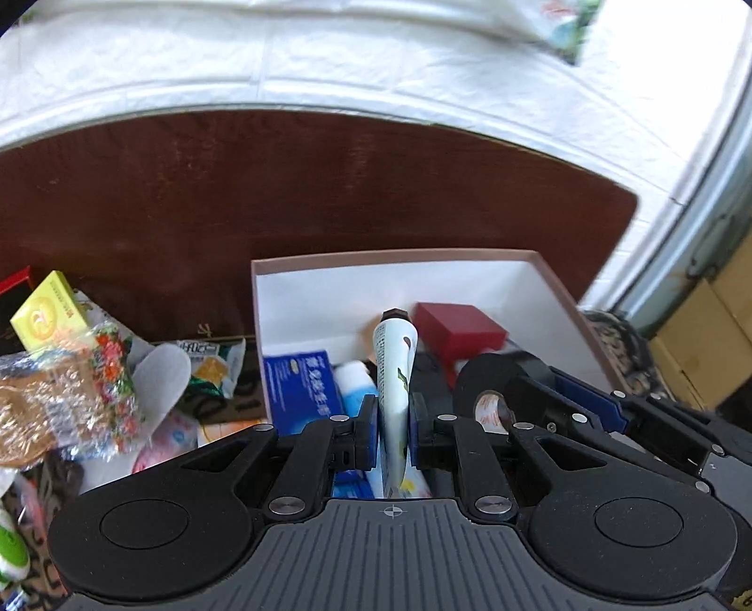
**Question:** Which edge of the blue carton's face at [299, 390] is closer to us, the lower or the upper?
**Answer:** lower

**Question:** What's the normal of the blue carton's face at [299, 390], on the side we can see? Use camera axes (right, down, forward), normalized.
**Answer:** x=0.21, y=-0.65, z=-0.73

